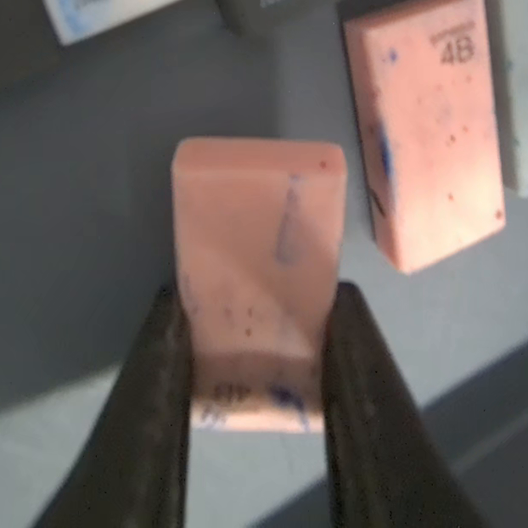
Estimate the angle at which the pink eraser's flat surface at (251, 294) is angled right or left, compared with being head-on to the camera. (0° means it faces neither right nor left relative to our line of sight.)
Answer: 3° left
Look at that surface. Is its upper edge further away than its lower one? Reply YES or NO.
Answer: NO
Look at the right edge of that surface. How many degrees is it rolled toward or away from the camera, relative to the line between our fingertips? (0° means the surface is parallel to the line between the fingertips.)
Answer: 3° toward
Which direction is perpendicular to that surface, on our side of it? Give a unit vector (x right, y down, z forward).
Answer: [-0.02, 0.55, -0.84]
